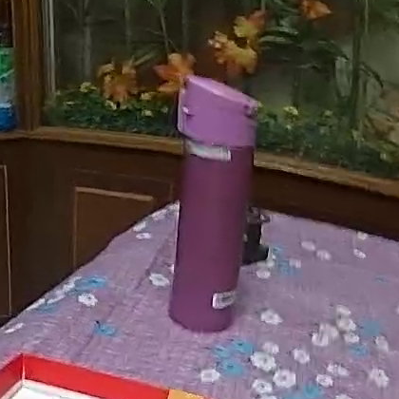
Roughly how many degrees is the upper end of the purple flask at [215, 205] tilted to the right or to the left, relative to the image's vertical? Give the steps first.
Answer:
Ends: upper [221, 78]; lower [200, 332]
Result: 5 deg to the right
